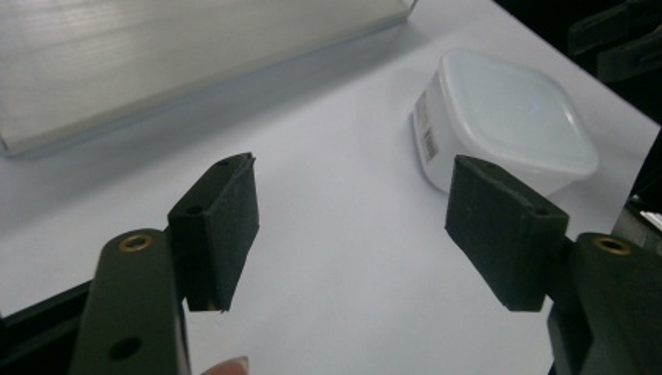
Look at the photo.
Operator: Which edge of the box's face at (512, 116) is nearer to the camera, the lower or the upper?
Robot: the lower edge
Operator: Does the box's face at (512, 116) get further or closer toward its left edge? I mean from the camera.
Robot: closer
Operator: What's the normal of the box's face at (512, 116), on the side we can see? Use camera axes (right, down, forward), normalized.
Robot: x=0.27, y=-0.49, z=-0.83
